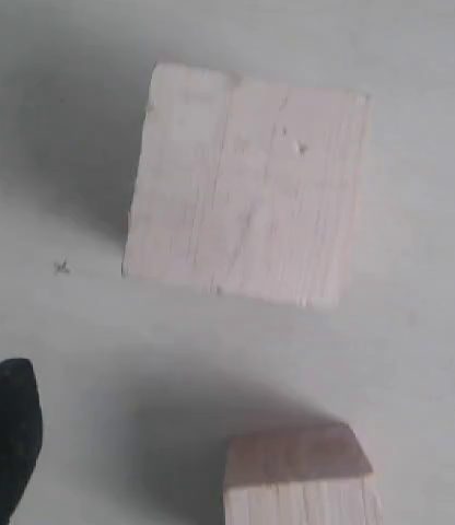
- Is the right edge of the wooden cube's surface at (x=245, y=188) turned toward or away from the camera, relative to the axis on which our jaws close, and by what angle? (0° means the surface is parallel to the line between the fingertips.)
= toward by 1 degree
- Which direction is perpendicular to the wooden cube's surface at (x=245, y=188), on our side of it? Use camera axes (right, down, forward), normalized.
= [-0.02, 0.01, -1.00]
